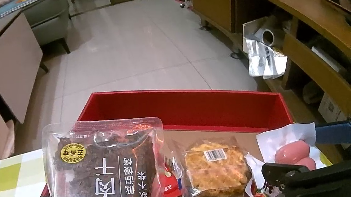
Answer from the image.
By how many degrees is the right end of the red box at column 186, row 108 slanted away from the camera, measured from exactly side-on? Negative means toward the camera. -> -1
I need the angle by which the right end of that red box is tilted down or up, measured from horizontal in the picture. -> 3 deg down
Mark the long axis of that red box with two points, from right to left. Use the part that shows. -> column 292, row 118 and column 78, row 106
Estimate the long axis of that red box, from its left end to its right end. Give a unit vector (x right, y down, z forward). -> (1.00, 0.02, -0.06)
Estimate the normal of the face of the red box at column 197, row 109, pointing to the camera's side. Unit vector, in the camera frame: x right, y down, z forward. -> (-0.06, 0.59, -0.80)
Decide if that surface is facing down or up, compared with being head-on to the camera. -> down
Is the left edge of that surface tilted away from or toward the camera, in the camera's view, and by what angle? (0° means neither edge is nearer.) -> 0 deg
